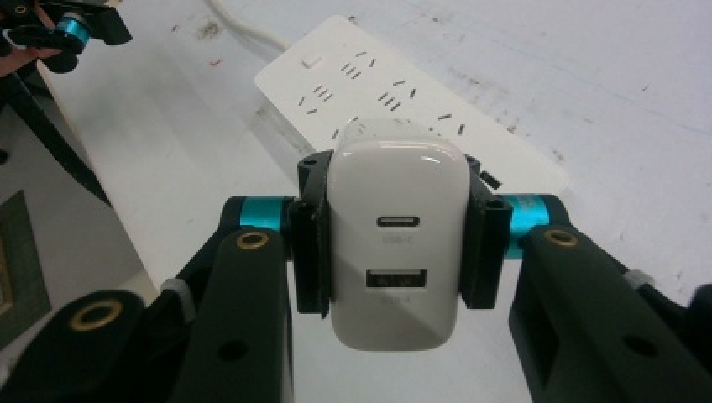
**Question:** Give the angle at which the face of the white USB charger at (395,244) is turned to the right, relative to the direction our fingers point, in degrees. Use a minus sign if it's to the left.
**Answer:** -2

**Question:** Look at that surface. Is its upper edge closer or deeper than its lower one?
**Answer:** closer

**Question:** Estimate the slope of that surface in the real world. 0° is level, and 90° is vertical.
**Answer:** 45 degrees

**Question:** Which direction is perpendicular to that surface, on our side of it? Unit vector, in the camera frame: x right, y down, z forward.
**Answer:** (-0.02, 0.29, -0.96)

